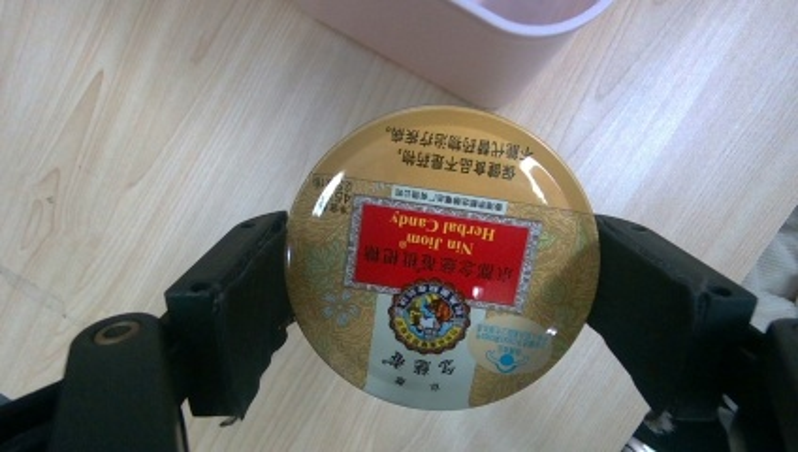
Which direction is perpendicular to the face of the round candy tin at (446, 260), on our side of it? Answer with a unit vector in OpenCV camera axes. [-0.05, 0.15, -0.99]
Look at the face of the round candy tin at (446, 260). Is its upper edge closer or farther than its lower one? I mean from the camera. Closer
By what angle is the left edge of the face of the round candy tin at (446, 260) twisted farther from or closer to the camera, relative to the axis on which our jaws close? 3° farther from the camera
